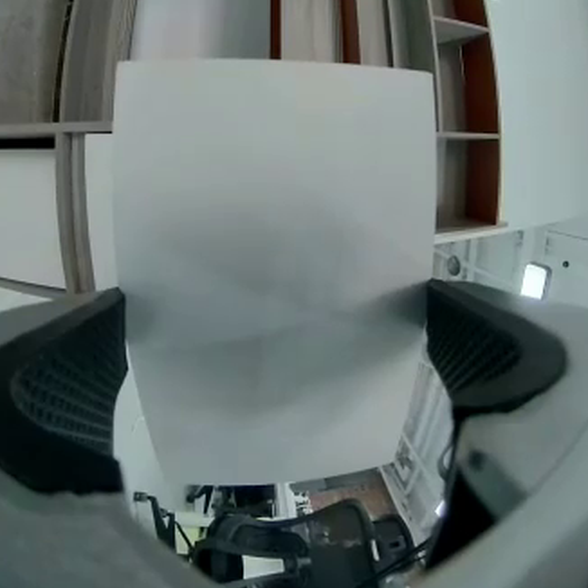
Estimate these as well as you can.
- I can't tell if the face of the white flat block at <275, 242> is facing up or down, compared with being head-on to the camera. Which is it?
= Down.
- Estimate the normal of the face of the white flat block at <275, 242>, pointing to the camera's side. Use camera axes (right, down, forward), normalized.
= (0.14, 0.48, -0.86)
